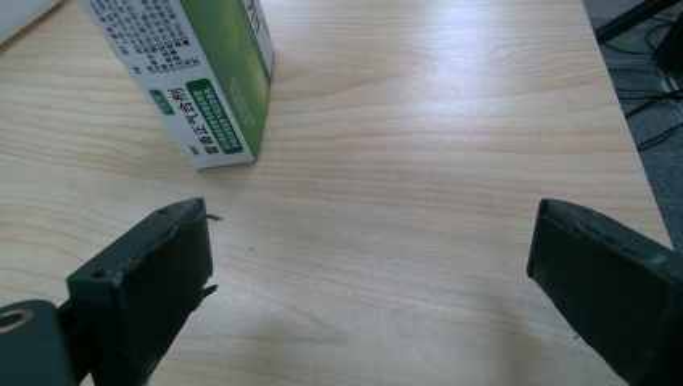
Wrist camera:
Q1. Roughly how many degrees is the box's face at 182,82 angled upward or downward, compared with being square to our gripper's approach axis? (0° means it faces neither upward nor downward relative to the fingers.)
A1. down by 35°

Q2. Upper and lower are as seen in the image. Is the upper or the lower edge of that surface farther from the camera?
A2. lower

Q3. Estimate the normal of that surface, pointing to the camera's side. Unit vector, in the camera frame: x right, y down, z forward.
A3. (0.09, 0.79, -0.61)

